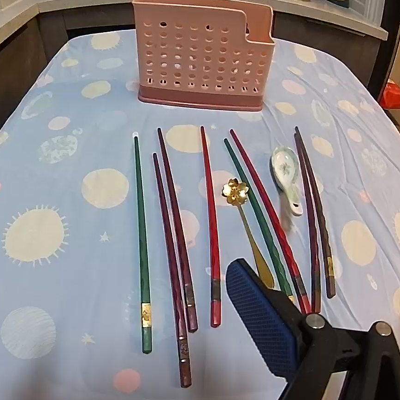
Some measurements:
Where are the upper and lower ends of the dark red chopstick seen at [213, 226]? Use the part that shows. [201, 126] and [215, 327]
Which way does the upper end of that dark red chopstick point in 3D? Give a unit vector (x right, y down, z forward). (-0.06, -0.79, 0.62)
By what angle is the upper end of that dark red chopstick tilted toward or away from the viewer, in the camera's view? 37° away from the viewer
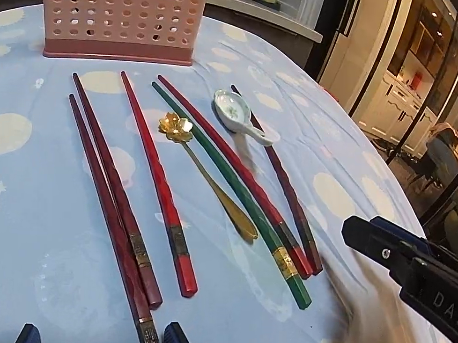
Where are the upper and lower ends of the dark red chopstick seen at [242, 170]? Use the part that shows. [158, 76] and [308, 277]
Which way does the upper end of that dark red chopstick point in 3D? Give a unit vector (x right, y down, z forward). (-0.51, -0.69, 0.52)
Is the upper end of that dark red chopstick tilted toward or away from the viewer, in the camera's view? Away from the viewer
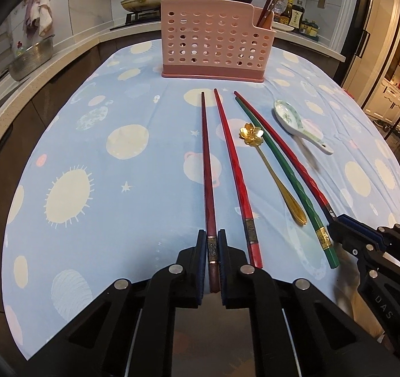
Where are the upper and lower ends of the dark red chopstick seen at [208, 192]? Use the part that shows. [202, 92] and [215, 292]
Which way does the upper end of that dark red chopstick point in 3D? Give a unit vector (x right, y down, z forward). (-0.03, -0.85, 0.52)
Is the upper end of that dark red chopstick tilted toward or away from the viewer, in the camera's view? Away from the viewer
